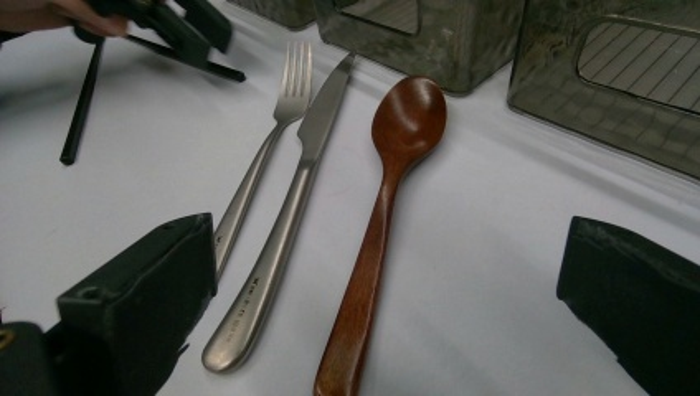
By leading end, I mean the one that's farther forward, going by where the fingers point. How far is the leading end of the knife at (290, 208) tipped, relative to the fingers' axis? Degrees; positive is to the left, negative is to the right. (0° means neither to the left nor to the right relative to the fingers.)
-13

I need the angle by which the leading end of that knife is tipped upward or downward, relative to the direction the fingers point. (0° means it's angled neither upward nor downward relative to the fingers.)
Upward by 34°

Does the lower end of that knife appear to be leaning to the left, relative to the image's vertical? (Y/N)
Y

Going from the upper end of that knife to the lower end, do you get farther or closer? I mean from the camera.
Closer

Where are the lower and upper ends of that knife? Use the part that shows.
(229, 376) and (347, 51)

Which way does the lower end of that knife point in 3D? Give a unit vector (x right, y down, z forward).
x=-0.19, y=0.78, z=-0.60

